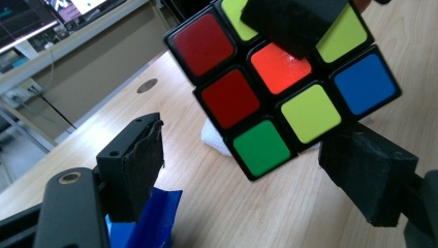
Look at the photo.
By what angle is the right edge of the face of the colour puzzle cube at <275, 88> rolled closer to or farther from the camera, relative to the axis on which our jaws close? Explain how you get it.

Normal (right, down, forward): x=-0.04, y=0.21, z=-0.98
Line between the fingertips: x=1.00, y=0.00, z=0.00
Result: Closer by 3°

